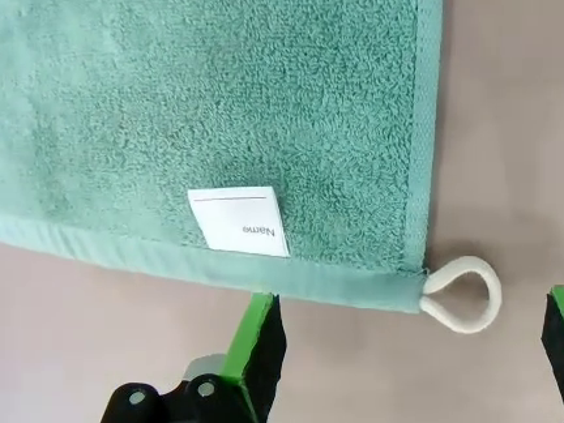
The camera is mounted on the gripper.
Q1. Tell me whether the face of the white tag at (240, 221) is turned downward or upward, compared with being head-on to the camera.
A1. Downward.

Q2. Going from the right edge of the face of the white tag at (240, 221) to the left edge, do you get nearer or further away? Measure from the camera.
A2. Further away.

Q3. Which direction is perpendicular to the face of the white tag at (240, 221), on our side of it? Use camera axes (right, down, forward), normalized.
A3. x=-0.30, y=0.43, z=-0.85

